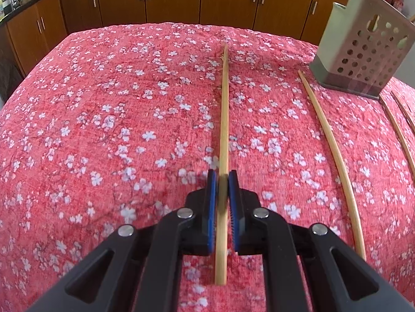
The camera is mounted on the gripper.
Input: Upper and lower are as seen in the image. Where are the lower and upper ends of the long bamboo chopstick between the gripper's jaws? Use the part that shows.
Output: column 220, row 285 and column 226, row 44
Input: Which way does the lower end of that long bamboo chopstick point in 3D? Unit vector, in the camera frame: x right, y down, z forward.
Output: [-0.07, 0.85, -0.52]
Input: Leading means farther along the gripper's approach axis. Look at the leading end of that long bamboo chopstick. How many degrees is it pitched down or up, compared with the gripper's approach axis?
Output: Up by 36°.
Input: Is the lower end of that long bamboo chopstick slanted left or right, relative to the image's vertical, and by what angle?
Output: Left by 1°.
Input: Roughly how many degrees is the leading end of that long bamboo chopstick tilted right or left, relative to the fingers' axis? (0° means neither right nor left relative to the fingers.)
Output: Right by 2°.
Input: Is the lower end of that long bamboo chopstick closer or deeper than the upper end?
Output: Closer.
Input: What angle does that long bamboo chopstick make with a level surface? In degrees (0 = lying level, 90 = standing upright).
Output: 1°.
